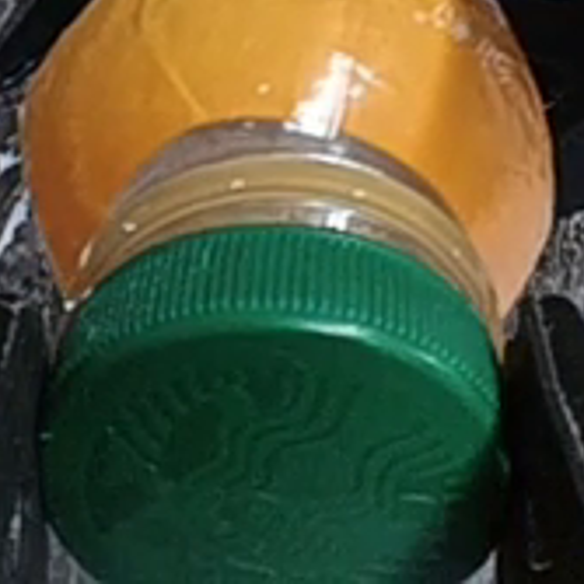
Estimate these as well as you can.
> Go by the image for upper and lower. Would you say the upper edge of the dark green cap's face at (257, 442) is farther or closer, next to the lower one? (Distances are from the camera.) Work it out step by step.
Normal (right, down, forward): x=-0.05, y=0.51, z=-0.86
Result: Closer.
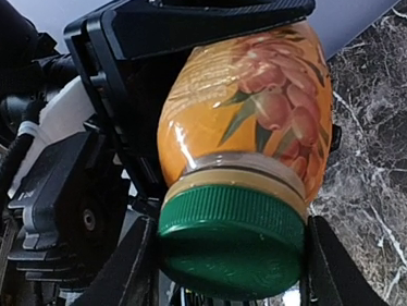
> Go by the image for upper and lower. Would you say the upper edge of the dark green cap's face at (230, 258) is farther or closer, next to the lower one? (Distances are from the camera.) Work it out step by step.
Normal (right, down, forward): x=-0.20, y=0.56, z=-0.81
Result: Closer.
